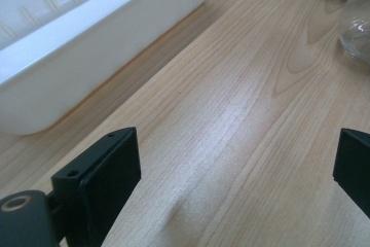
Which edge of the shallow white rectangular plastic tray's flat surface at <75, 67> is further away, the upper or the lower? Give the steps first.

Normal (right, down, forward): (0.79, 0.53, -0.30)
Result: lower

